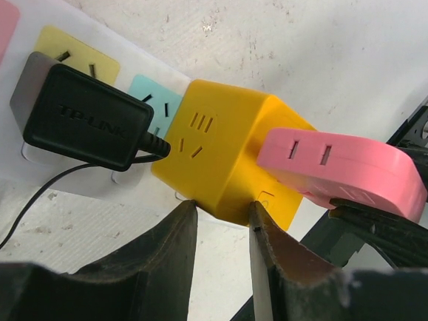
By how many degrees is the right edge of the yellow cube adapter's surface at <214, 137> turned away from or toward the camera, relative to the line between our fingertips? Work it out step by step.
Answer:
Normal (right, down, forward): [-0.63, -0.28, -0.72]
Line between the fingertips: [1.00, 0.01, -0.07]
Result: 36° toward the camera
